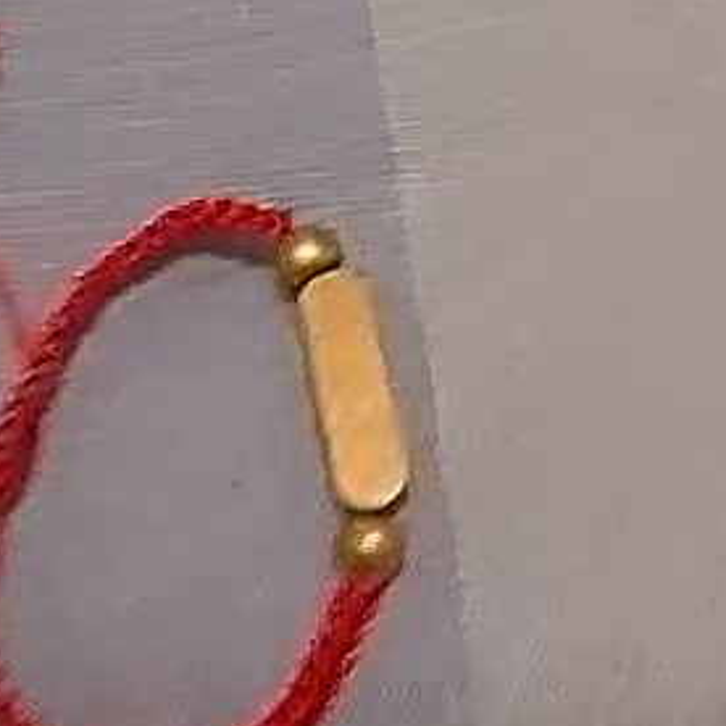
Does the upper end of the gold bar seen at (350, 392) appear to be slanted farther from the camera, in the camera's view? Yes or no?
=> yes
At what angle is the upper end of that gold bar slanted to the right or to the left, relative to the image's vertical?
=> 13 degrees left
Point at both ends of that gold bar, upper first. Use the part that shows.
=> (322, 266) and (378, 517)
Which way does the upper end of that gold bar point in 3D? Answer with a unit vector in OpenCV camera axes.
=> x=-0.21, y=-0.92, z=0.32
